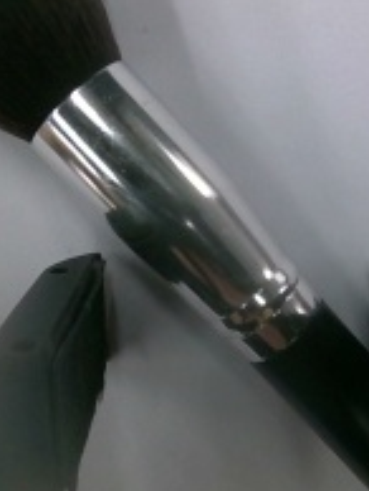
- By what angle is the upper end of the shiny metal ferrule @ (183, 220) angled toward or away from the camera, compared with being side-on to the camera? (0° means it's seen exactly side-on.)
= 7 deg toward the camera
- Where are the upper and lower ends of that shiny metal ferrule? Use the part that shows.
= (74, 92) and (289, 343)
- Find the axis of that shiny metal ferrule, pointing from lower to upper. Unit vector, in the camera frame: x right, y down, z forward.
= (-0.65, -0.75, -0.15)
